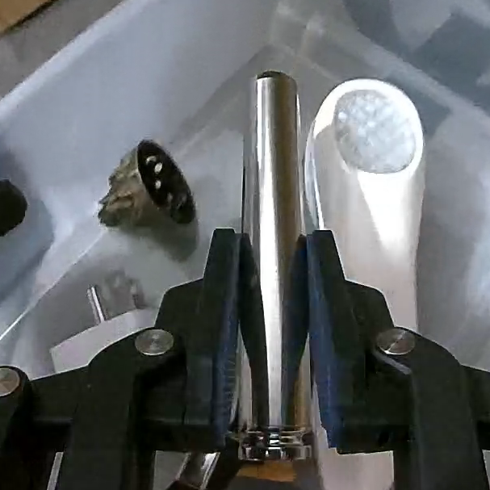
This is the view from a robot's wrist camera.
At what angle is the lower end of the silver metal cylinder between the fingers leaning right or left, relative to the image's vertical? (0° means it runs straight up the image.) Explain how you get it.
Ends: lower x=272, y=460; upper x=274, y=72
Result: 0°
